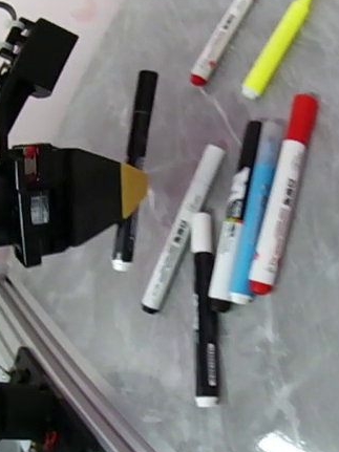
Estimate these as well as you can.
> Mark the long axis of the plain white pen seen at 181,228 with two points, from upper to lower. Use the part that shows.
216,146 and 148,311
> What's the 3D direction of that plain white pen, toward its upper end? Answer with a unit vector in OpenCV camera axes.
x=0.38, y=-0.92, z=-0.09
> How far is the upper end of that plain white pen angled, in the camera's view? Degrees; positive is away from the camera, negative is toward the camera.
-5
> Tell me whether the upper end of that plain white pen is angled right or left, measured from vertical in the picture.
Right
